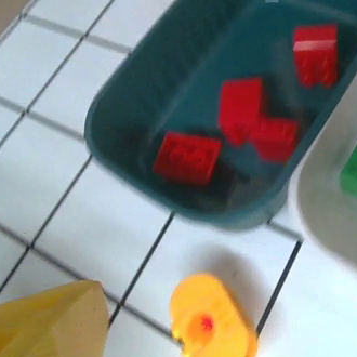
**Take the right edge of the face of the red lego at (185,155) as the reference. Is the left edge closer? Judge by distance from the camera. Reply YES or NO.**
NO

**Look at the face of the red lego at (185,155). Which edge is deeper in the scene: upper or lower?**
the upper edge

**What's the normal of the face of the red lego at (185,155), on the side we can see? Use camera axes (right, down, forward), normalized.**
x=-0.32, y=-0.31, z=-0.90

